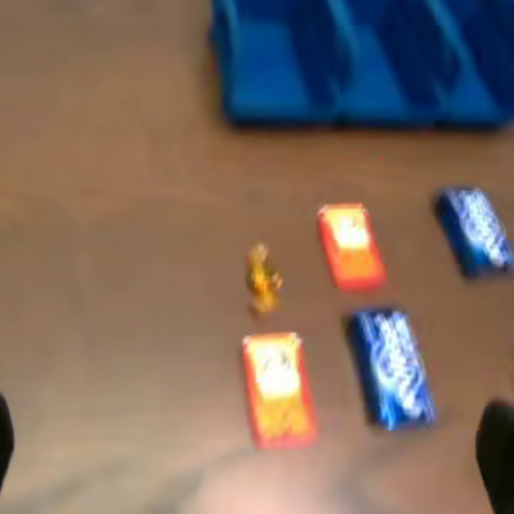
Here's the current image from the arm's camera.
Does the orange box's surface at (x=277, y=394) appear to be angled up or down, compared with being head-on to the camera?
Up.
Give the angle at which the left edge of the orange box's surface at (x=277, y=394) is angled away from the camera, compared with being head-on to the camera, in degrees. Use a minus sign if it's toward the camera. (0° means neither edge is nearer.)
-14
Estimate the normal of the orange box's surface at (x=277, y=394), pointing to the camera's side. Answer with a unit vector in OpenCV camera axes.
(0.20, -0.48, -0.86)
